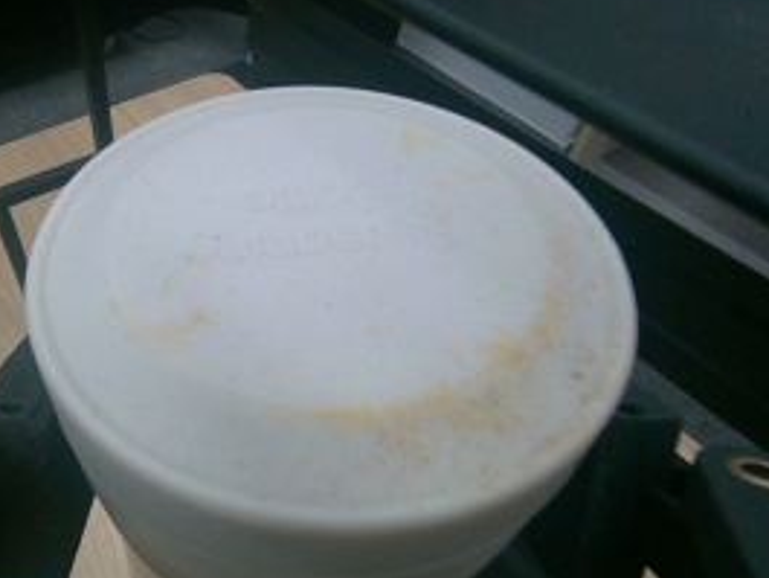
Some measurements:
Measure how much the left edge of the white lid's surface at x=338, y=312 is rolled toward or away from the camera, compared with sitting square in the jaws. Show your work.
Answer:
Normal (right, down, forward): x=0.18, y=-0.64, z=-0.75
Line between the fingertips: x=0.97, y=0.01, z=0.24
Result: 0 deg
